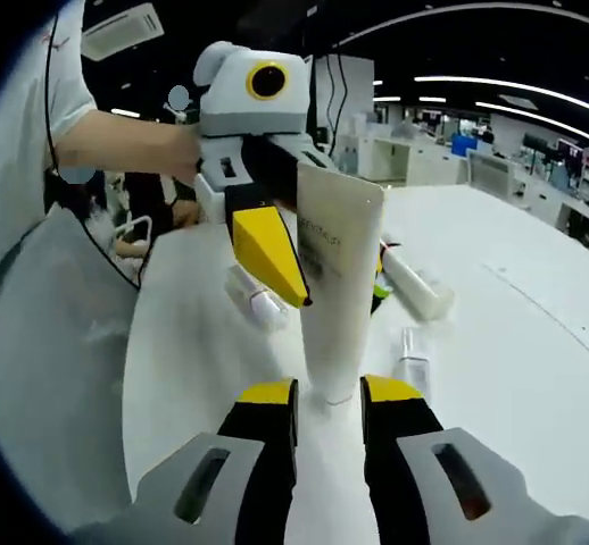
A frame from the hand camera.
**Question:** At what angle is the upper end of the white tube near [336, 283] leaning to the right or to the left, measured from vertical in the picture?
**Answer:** 1 degree right

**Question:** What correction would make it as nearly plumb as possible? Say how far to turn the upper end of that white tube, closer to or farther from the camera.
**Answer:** Turn it 4 degrees closer to the camera

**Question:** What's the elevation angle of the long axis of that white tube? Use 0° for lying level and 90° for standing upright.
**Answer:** 86 degrees

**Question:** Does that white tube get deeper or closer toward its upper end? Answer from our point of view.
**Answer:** Closer

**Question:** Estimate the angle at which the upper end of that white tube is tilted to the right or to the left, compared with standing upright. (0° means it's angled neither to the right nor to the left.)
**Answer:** 0 degrees

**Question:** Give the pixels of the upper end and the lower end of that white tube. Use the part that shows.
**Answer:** [338, 163] and [333, 403]

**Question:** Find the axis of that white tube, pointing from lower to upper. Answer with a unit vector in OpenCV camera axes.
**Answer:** [-0.08, -0.86, -0.51]

